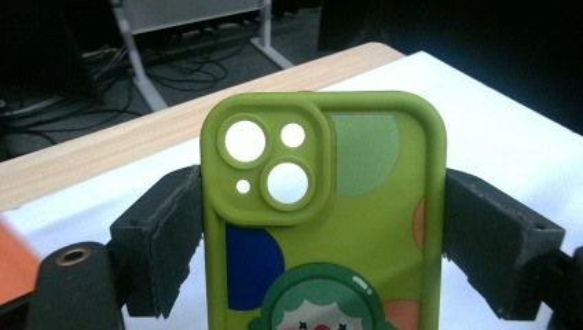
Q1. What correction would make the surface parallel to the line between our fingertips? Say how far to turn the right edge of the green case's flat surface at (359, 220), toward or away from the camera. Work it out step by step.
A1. Normal (right, down, forward): [0.02, -0.03, -1.00]
Line between the fingertips: [1.00, 0.00, 0.00]
Result: turn it toward the camera by 1 deg

